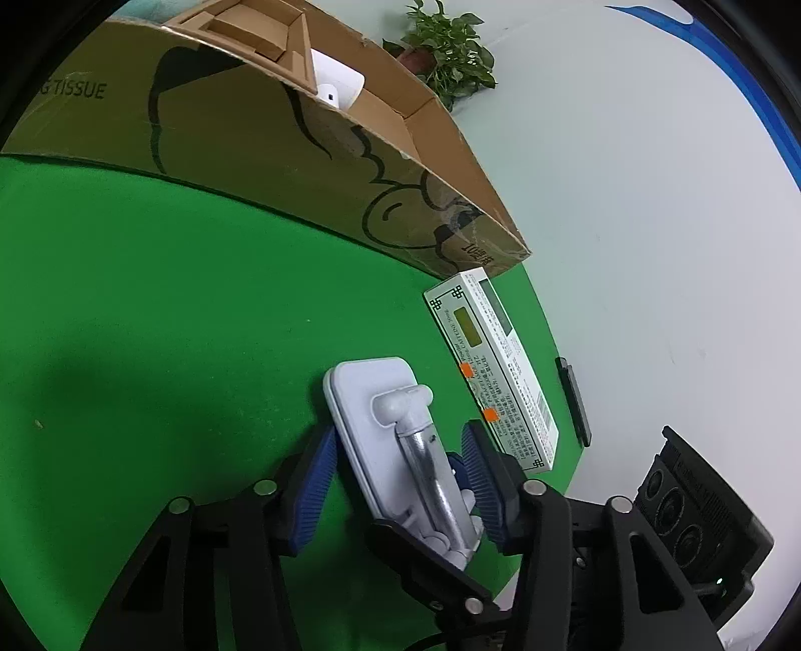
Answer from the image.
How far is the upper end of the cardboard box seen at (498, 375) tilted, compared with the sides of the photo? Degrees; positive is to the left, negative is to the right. 26
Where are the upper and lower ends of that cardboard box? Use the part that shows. (447, 279) and (543, 473)
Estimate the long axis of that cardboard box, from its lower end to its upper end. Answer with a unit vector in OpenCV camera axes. [-0.50, -0.86, -0.06]
